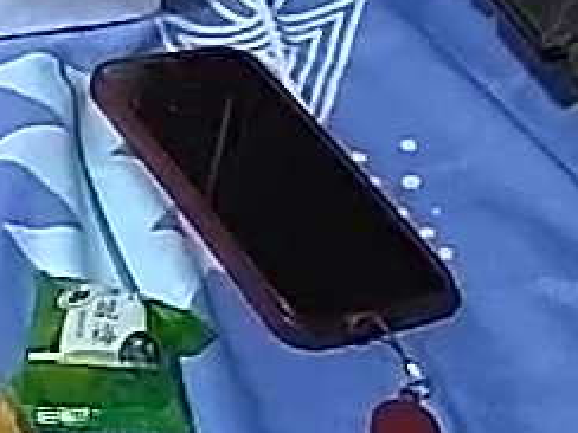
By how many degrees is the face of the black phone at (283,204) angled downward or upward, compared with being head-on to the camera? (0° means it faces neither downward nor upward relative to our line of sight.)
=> 53 degrees upward
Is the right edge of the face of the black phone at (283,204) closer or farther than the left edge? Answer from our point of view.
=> Farther
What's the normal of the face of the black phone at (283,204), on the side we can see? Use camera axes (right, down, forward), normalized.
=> (0.25, -0.77, -0.59)
